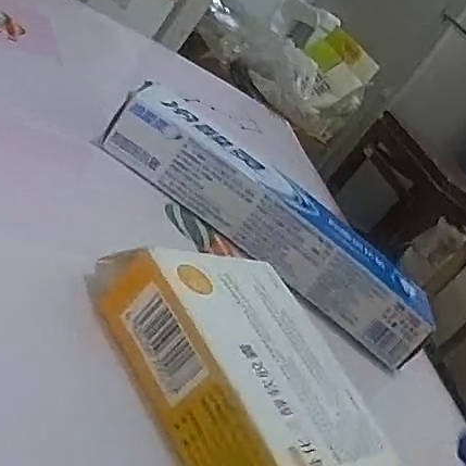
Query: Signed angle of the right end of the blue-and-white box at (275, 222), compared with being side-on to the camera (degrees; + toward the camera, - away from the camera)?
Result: -4
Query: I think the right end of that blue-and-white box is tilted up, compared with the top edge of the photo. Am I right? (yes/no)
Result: no
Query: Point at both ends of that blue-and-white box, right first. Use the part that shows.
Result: (421, 347) and (121, 109)
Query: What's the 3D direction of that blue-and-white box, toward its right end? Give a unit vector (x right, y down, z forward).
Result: [0.79, 0.61, 0.03]
